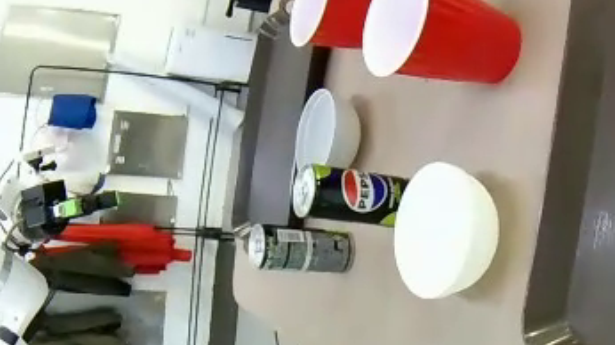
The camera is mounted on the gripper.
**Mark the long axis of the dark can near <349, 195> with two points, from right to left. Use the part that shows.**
<404, 204> and <293, 188>

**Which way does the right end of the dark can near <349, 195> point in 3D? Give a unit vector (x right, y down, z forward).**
[0.95, 0.15, 0.28]

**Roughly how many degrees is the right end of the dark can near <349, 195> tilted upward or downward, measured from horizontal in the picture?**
Downward by 8 degrees.

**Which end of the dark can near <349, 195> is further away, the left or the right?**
The right end.

